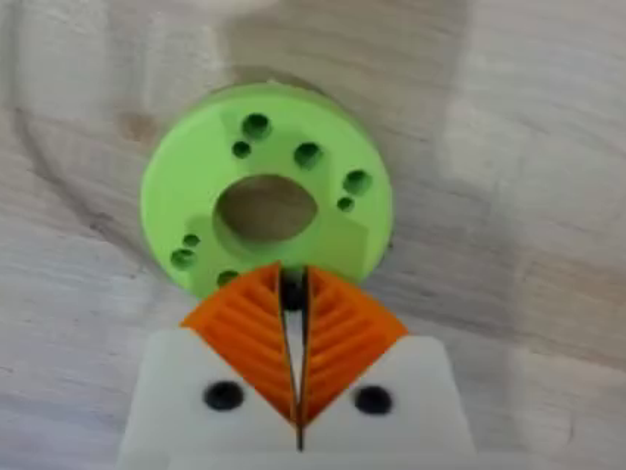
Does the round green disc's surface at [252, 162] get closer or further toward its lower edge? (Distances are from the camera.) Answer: further
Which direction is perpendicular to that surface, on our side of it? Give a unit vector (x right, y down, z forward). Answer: (0.02, 0.47, -0.88)
